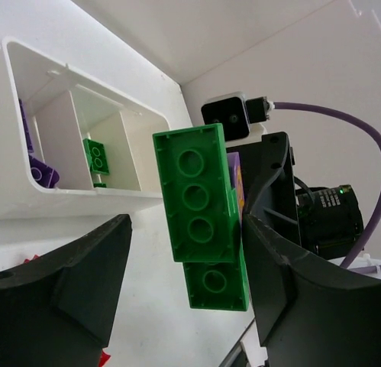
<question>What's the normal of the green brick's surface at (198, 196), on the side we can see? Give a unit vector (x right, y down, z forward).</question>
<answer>[-0.28, 0.17, -0.94]</answer>
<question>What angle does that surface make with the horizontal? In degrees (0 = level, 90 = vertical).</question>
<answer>86°</answer>
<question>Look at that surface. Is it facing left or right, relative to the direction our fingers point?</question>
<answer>Left</answer>
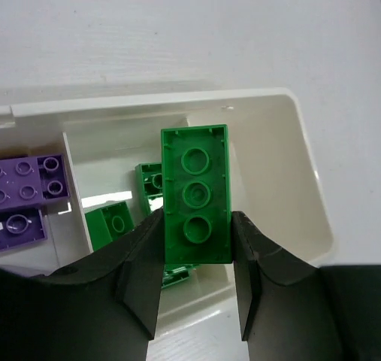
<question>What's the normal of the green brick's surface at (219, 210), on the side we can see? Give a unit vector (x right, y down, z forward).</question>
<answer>[-0.18, -0.13, -0.98]</answer>
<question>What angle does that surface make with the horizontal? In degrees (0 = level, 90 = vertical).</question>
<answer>32°</answer>
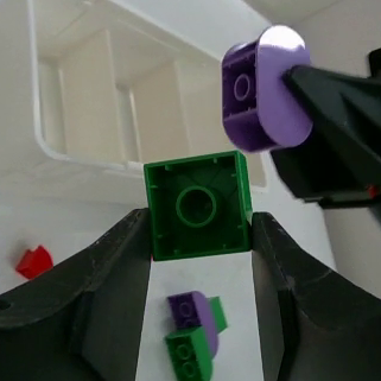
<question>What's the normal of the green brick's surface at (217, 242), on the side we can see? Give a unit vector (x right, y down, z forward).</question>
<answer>[-0.27, -0.02, -0.96]</answer>
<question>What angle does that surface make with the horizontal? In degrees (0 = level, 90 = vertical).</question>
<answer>69°</answer>
